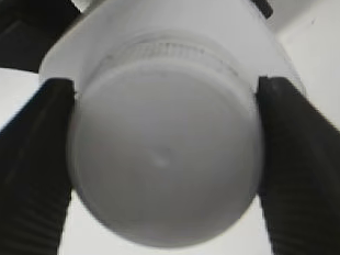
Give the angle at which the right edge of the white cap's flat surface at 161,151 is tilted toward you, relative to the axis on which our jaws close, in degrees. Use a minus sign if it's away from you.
2
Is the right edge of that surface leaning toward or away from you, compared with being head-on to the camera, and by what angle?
toward me by 1°
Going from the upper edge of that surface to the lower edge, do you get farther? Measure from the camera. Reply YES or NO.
YES
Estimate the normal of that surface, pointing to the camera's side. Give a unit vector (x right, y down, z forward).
(-0.01, 0.41, -0.91)
